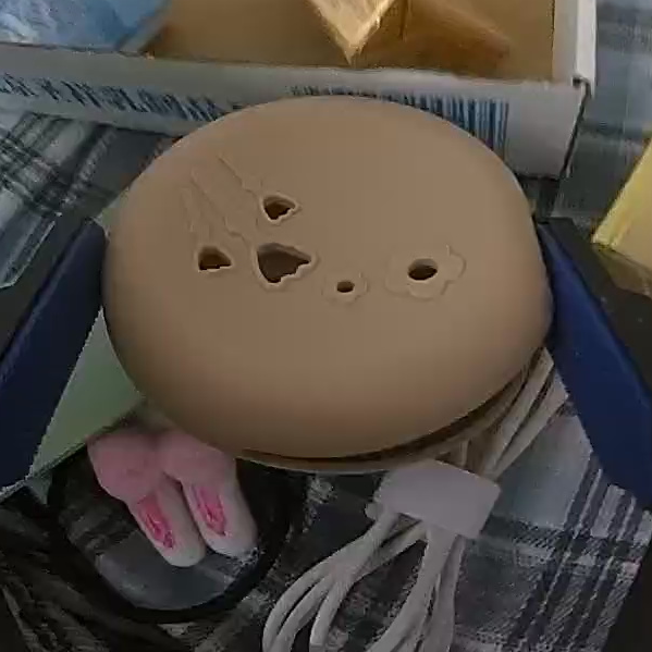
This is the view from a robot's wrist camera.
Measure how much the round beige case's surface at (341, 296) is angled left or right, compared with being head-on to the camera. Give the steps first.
Normal (right, down, forward): [-0.04, -0.48, -0.88]
Result: 2 degrees left

